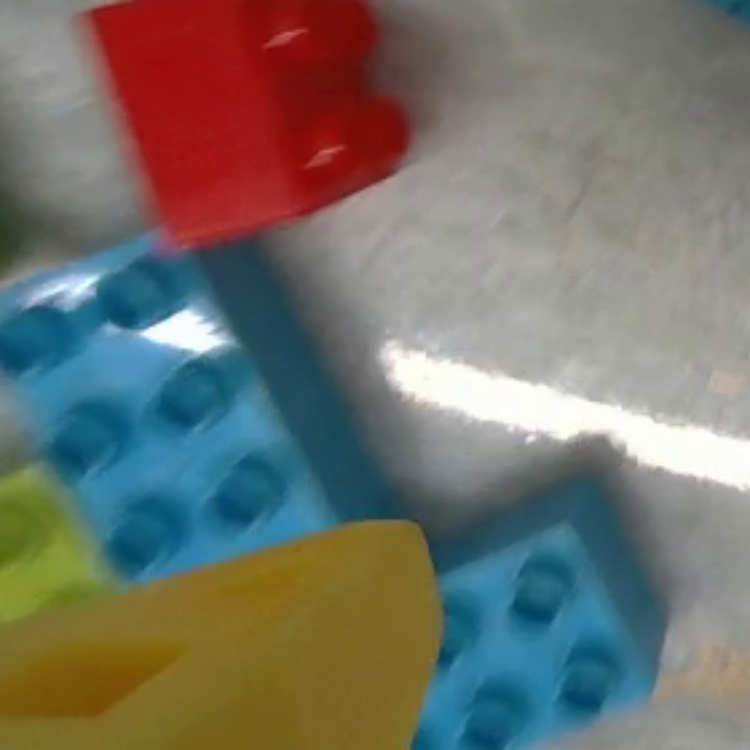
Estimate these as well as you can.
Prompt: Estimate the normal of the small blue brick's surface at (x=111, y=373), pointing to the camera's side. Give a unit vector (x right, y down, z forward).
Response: x=-0.32, y=0.33, z=-0.89

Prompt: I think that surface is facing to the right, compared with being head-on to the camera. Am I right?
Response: No

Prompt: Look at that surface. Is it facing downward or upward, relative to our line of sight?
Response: Down

